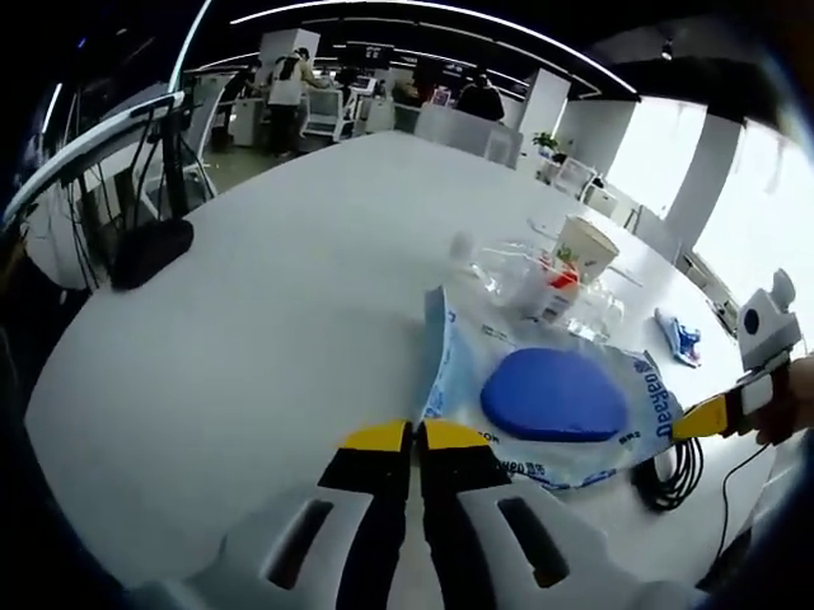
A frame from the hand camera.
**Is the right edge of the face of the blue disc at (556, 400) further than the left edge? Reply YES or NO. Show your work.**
Normal (right, down, forward): (0.12, -0.74, -0.66)
Result: YES

